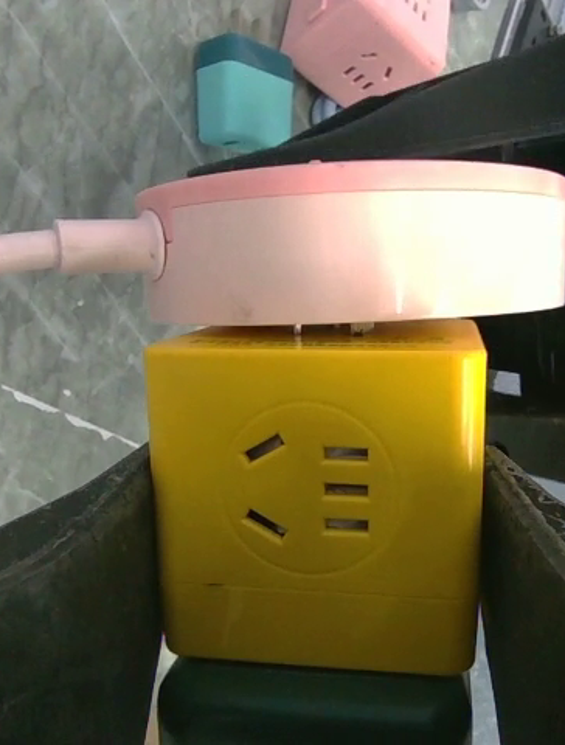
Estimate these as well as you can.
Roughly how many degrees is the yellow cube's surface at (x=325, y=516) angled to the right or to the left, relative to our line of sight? 7 degrees to the left
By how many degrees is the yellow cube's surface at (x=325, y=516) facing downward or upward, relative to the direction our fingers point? 42 degrees upward
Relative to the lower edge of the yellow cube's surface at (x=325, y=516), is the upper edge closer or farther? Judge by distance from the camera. Closer
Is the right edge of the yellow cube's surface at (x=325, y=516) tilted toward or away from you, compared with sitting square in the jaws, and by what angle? 4 degrees toward me
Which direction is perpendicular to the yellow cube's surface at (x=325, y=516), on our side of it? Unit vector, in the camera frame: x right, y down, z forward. (-0.18, 0.15, -0.97)
